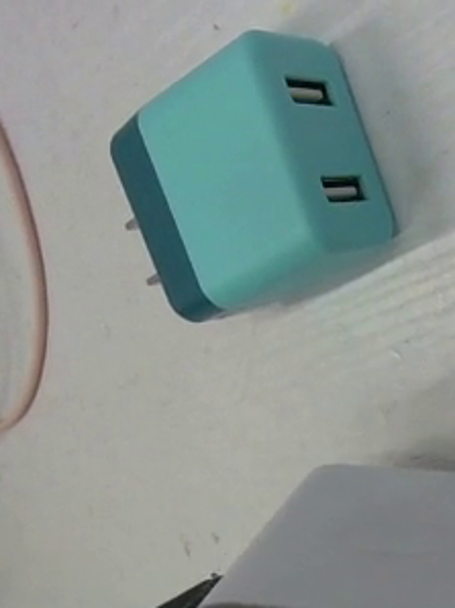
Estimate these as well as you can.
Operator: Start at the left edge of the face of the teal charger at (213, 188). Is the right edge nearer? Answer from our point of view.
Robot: yes
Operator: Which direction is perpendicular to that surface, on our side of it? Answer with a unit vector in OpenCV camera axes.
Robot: [-0.68, 0.17, -0.71]
